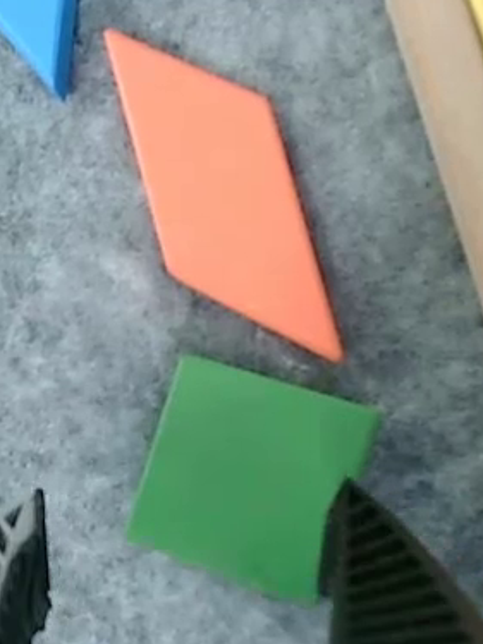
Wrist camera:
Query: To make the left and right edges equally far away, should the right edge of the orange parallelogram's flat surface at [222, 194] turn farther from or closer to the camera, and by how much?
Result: turn it farther from the camera by 10°
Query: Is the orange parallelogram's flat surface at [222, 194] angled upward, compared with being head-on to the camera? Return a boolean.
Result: true
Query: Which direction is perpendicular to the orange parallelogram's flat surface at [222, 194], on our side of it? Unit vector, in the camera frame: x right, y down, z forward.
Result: x=-0.13, y=-0.13, z=-0.98
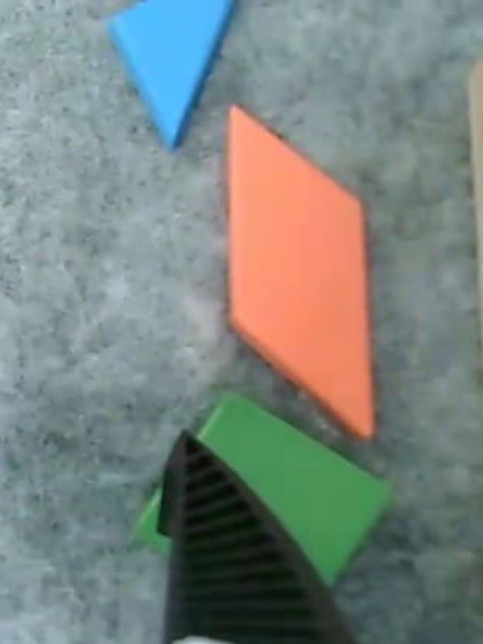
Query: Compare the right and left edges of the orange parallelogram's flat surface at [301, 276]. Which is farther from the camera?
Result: the right edge
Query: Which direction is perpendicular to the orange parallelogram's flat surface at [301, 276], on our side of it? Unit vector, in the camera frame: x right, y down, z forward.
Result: x=0.11, y=-0.23, z=-0.97
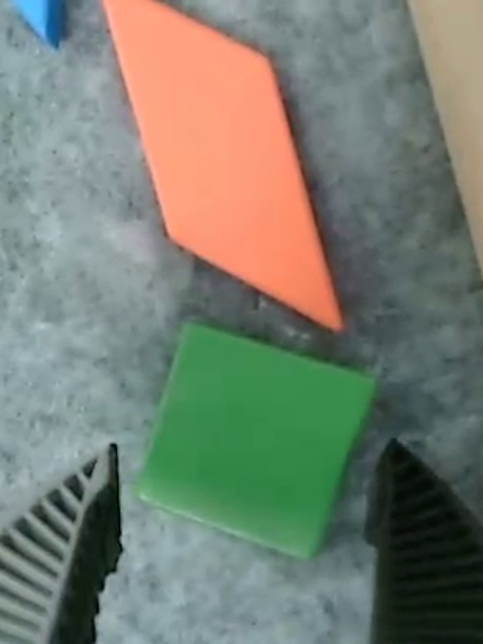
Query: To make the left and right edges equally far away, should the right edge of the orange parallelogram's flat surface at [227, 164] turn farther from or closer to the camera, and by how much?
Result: turn it farther from the camera by 9°
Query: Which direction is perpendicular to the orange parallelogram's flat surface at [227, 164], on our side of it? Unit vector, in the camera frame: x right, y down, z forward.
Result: x=-0.13, y=0.03, z=-0.99
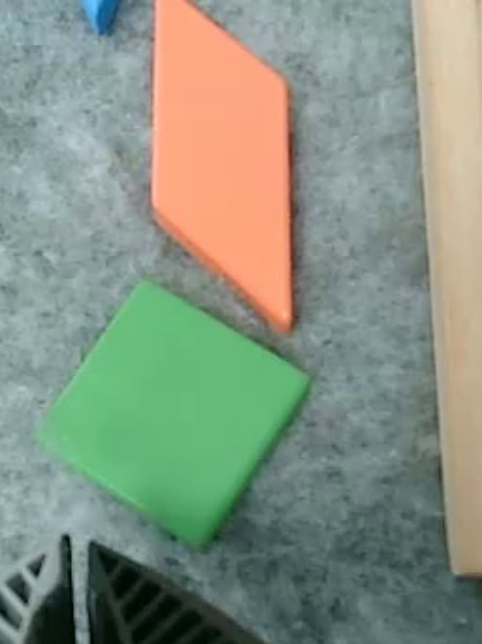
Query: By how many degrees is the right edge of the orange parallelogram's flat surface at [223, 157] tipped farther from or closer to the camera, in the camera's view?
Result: closer to the camera by 4°
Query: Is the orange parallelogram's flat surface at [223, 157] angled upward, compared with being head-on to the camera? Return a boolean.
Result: true
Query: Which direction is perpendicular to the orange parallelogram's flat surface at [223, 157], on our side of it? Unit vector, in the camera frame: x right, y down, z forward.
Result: x=-0.03, y=-0.36, z=-0.93
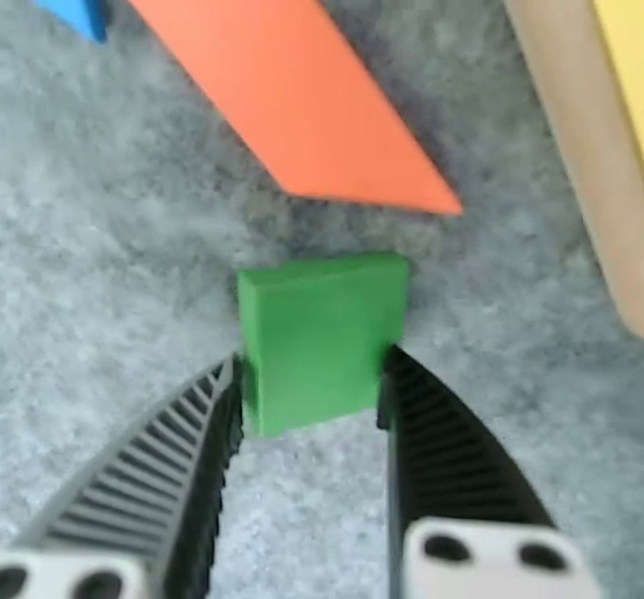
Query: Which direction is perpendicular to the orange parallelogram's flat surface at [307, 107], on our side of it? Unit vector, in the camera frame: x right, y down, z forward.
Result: x=0.00, y=0.41, z=-0.91
